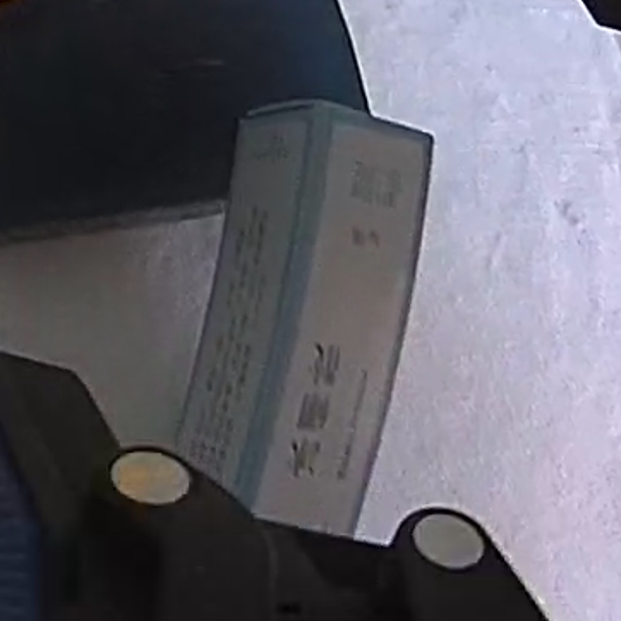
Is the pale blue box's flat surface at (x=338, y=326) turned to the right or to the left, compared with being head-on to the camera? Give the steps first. Normal (right, down, forward): [0.54, 0.07, -0.84]
Result: to the right
